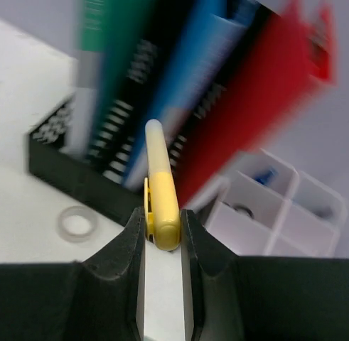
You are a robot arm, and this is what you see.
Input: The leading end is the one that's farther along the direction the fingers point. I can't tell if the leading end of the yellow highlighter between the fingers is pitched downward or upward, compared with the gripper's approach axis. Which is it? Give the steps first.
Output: Ends: upper 152,119; lower 166,250
Axis, lower to upper (right, down, forward): (-0.11, -0.60, 0.79)
Fingers: (-0.02, -0.74, 0.67)
Result: downward
